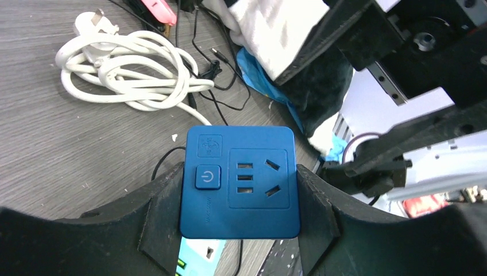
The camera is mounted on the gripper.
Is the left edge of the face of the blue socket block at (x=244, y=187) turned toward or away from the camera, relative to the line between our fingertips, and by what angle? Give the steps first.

Normal (right, down, forward): x=0.06, y=-0.29, z=-0.96
Line between the fingertips: x=1.00, y=0.00, z=0.00
Result: toward the camera by 4°

